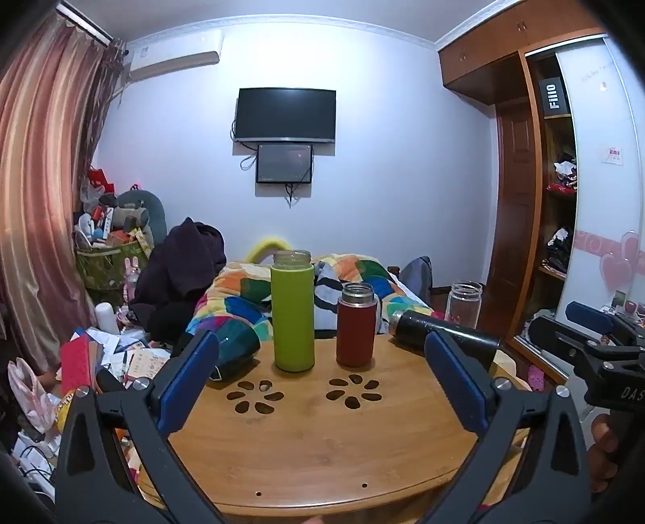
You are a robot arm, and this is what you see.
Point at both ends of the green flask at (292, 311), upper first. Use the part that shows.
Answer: (292, 250) and (294, 372)
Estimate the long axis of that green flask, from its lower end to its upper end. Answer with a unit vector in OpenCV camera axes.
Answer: x=0.03, y=-0.98, z=-0.19
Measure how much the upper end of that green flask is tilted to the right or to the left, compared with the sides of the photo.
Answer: Left by 1 degree
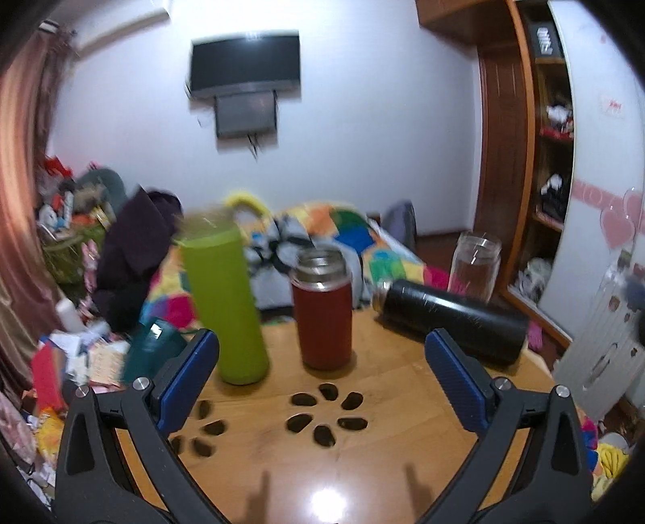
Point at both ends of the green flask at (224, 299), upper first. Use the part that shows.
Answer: (205, 212) and (252, 383)
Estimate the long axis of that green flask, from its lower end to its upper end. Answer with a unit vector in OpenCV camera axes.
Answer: x=-0.06, y=-0.92, z=-0.38
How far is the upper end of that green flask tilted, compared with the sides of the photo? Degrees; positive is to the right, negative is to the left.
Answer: -15
